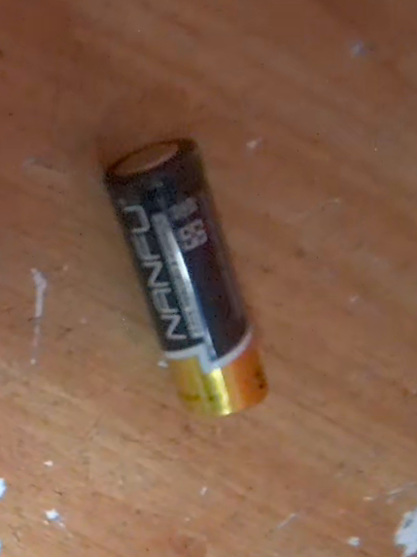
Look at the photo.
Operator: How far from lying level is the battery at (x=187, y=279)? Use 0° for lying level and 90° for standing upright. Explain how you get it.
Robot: Ends: upper (x=147, y=146); lower (x=228, y=415)
Axis, lower to upper (right, down, forward): x=-0.24, y=-0.86, z=-0.45
Up: x=0.50, y=0.27, z=-0.82
Result: 1 degree
